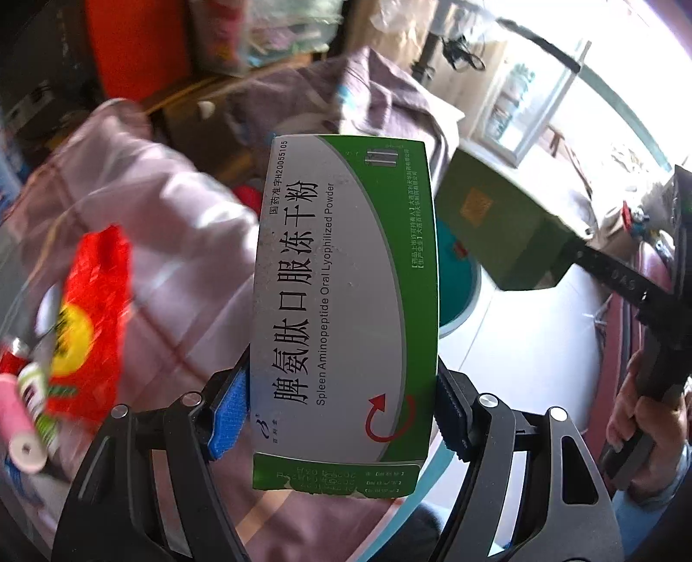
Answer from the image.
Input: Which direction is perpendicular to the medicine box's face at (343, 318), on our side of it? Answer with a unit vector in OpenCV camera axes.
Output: x=-0.02, y=-0.16, z=-0.99
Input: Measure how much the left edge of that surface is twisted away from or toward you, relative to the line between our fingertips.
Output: 3 degrees away
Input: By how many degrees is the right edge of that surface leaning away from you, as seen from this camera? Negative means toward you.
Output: -1
